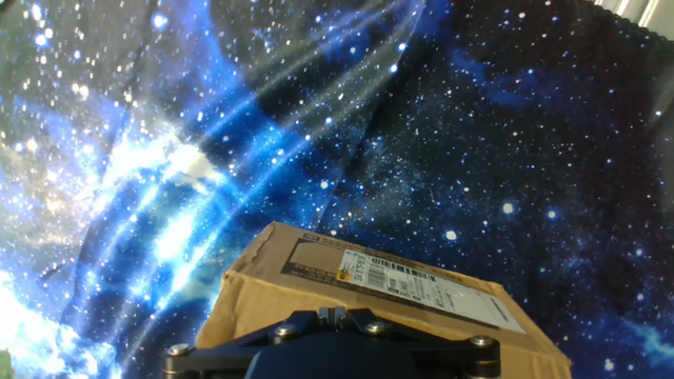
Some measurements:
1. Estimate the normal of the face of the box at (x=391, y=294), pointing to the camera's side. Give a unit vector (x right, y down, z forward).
(0.25, -0.96, -0.14)
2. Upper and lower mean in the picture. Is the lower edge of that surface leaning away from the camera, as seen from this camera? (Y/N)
N
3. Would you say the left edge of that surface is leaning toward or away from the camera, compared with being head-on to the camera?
Toward the camera
